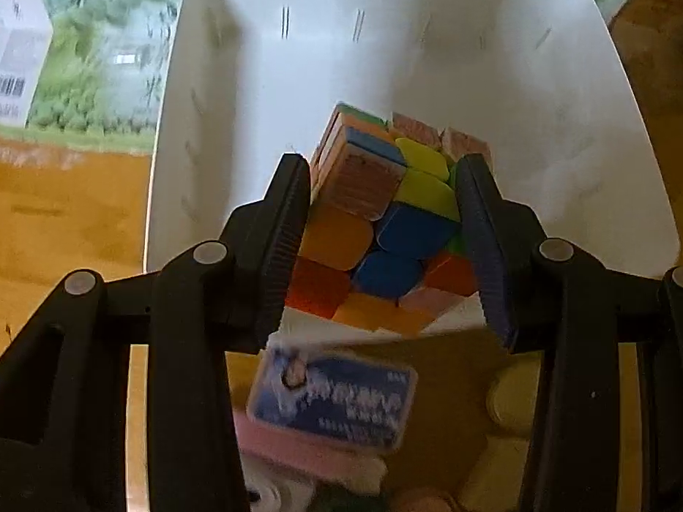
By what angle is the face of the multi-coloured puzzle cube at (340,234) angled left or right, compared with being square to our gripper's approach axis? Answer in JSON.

{"direction": "left", "degrees": 1}

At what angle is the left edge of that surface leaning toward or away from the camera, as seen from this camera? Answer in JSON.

{"direction": "away", "degrees": 6}

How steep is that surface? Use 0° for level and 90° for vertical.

47 degrees

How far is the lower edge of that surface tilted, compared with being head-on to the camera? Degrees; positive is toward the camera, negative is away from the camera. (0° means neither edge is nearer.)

-33

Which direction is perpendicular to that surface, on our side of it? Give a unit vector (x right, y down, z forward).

[-0.09, 0.59, -0.80]

